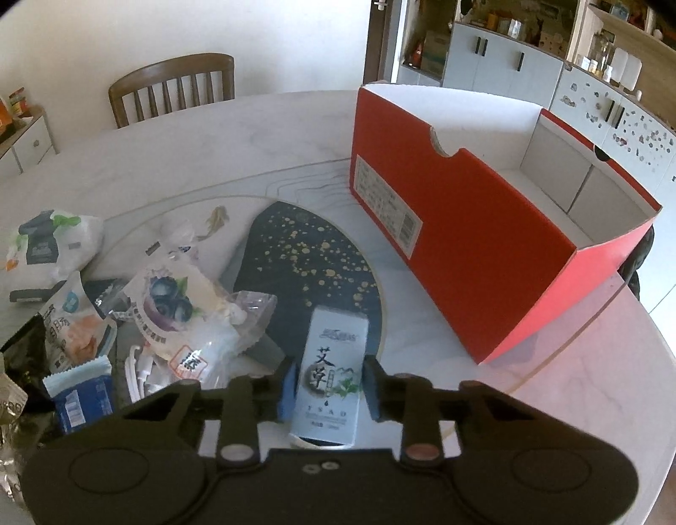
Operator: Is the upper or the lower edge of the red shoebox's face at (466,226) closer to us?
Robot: the upper edge
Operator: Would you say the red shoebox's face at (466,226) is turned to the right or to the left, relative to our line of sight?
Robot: to the left
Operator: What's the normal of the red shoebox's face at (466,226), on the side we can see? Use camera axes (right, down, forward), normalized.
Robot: x=-0.91, y=0.24, z=-0.34
